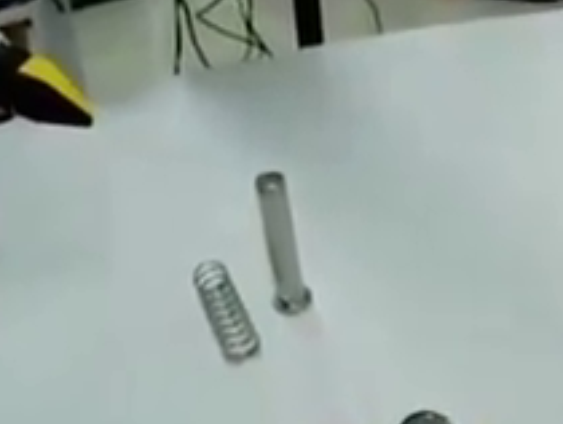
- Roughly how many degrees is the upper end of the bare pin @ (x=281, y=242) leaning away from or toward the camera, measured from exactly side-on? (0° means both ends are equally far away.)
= 35° toward.
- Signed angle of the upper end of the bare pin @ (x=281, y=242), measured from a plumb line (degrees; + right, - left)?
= 0
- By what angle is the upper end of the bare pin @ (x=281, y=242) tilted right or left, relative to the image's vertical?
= 11° left.
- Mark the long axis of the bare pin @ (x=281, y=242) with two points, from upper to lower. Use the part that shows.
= (x=268, y=172) and (x=295, y=313)
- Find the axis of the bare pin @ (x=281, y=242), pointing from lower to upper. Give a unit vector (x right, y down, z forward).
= x=-0.15, y=-0.84, z=-0.52
